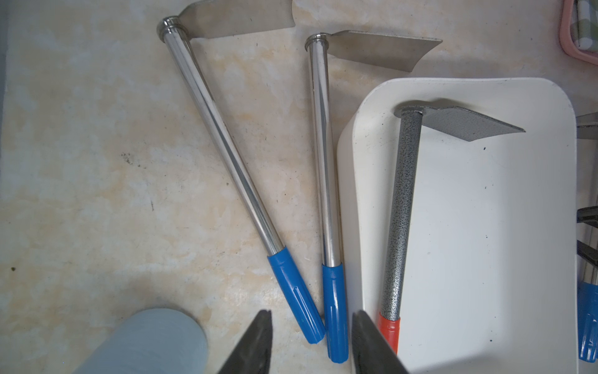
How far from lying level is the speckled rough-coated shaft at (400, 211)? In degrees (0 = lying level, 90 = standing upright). 4°.
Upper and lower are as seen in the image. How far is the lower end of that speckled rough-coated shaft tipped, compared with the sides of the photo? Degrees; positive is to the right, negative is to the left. -7
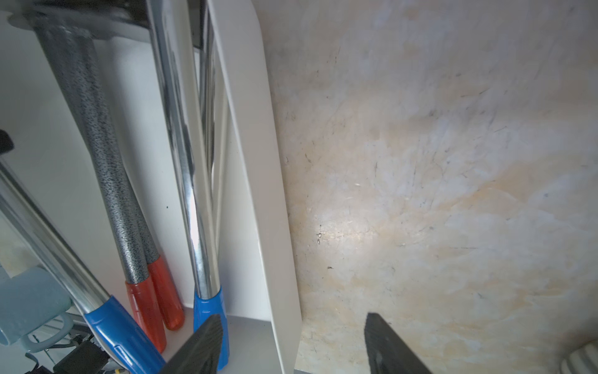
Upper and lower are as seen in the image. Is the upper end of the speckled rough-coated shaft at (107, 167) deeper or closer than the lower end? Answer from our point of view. Closer.
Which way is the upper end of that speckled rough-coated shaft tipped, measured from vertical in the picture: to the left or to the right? Left.
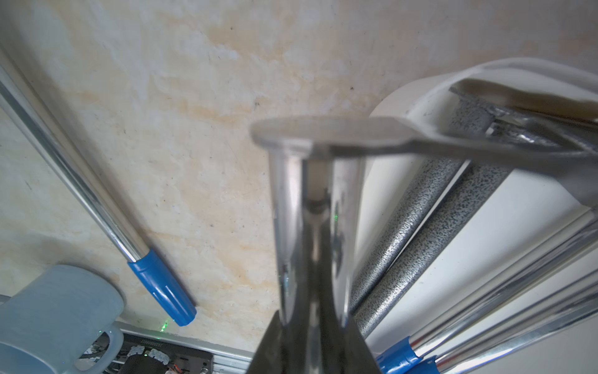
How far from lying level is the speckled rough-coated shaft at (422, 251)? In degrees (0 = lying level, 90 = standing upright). 4°.
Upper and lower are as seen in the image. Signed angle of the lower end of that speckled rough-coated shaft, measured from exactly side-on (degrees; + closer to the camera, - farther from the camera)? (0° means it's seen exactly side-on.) -24
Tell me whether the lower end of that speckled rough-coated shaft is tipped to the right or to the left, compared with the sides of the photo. Left.
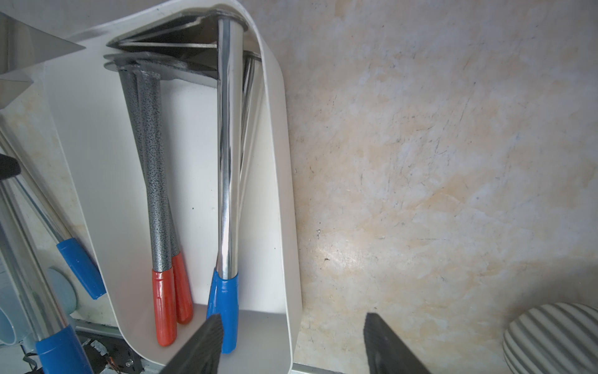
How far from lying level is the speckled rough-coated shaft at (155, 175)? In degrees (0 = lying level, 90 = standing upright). 2°.
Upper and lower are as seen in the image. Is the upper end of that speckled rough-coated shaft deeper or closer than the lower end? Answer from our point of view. Closer.
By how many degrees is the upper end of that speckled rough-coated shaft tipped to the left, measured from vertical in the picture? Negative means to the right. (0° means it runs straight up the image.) 6
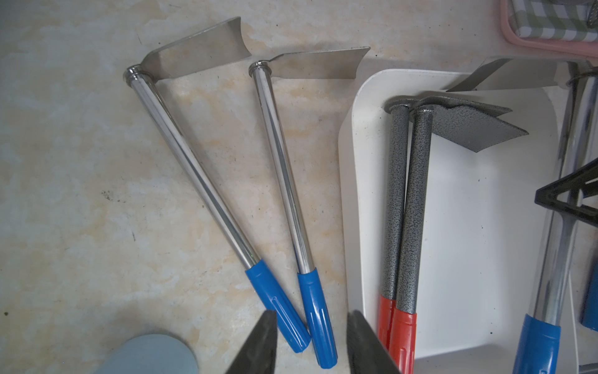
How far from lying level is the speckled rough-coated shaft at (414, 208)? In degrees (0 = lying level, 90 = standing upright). 2°.
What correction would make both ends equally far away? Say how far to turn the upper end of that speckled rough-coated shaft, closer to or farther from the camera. Turn it closer to the camera by 7°.
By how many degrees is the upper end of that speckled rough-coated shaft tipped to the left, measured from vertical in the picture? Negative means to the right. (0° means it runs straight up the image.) -5
